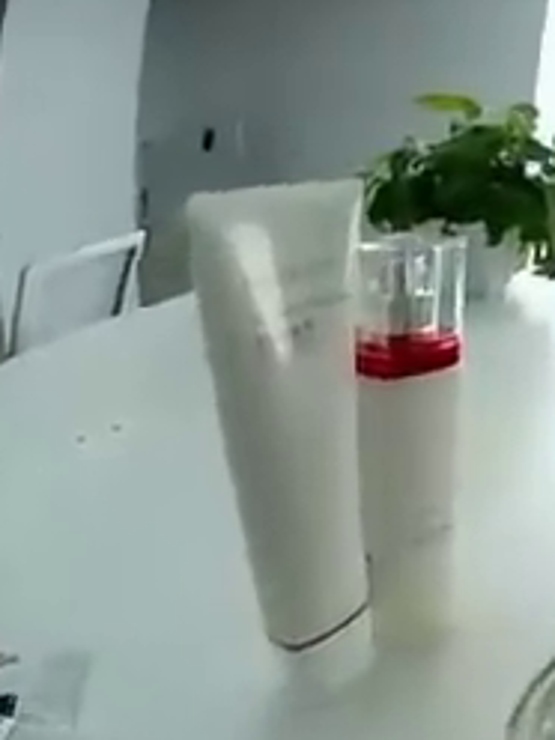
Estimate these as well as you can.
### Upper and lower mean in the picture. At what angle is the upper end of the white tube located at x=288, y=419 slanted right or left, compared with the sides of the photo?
8 degrees left

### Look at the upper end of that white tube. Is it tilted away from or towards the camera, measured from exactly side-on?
towards

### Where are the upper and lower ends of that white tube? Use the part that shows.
x=267, y=182 and x=333, y=656

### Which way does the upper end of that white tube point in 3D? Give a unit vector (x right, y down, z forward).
[-0.16, -0.96, -0.24]

